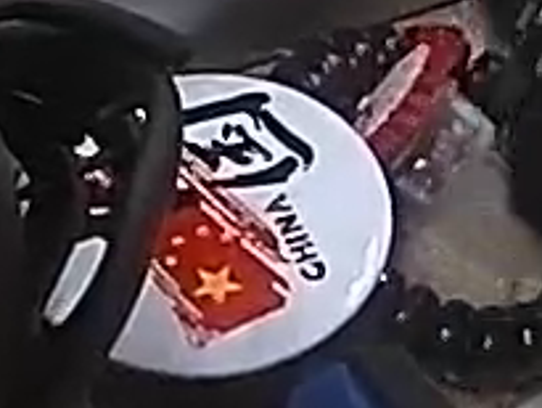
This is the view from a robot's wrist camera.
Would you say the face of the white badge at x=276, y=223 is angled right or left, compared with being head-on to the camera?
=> Right.
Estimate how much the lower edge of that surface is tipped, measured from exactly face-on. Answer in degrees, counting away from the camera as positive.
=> -38
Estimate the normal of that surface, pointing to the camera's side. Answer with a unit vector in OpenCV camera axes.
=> x=0.14, y=-0.62, z=-0.77
